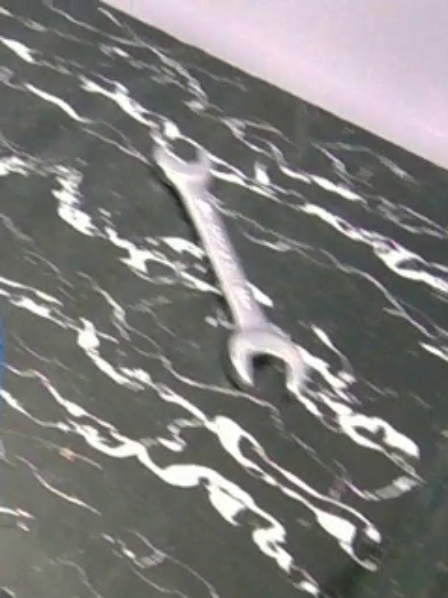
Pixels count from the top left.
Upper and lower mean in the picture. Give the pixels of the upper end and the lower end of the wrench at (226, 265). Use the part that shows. (170, 131) and (281, 400)
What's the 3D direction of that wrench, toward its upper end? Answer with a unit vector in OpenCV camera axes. x=-0.30, y=-0.76, z=0.58
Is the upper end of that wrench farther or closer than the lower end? Farther.
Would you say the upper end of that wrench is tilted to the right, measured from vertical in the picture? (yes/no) No.
